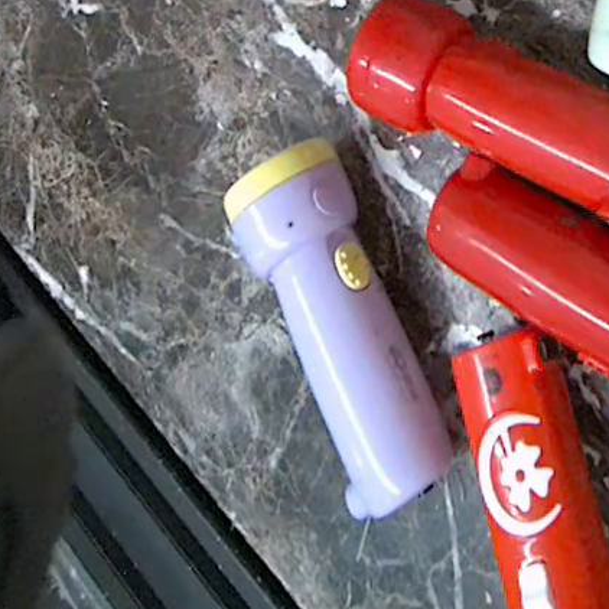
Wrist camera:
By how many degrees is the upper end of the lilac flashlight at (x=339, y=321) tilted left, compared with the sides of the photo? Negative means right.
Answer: 24
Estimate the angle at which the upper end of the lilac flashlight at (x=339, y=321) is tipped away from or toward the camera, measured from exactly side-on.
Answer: 0 degrees
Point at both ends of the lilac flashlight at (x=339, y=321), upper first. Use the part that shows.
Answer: (x=269, y=160) and (x=416, y=498)
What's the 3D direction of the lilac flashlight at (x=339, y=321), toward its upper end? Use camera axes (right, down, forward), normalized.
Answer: x=-0.47, y=-0.88, z=0.03
